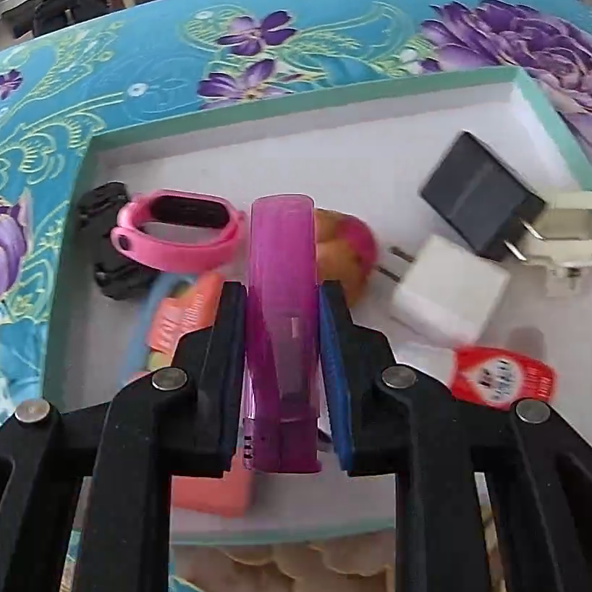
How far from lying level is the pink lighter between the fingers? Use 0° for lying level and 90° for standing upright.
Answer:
7°
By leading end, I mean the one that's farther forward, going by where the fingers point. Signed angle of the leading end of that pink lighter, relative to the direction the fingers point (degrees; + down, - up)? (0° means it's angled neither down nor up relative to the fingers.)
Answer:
-45
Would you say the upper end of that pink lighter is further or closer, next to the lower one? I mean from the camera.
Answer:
further
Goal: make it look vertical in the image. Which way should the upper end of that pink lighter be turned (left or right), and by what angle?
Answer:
turn it right by 1°
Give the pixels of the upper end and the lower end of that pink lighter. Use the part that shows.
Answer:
<281, 195> and <284, 473>
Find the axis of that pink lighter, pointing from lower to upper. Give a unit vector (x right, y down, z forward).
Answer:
(-0.02, -0.96, 0.27)
